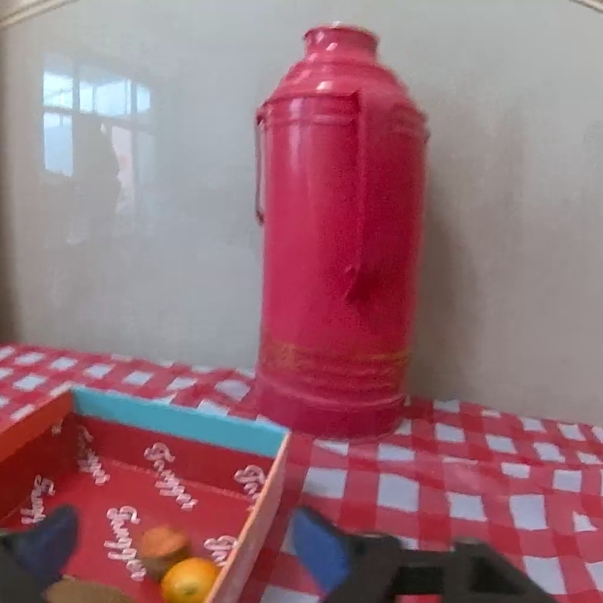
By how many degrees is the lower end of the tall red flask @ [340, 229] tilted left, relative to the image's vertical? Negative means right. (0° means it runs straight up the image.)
1
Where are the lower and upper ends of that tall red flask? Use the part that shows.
[325, 436] and [332, 25]
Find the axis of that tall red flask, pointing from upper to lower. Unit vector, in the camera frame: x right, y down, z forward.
(-0.04, 0.97, 0.23)
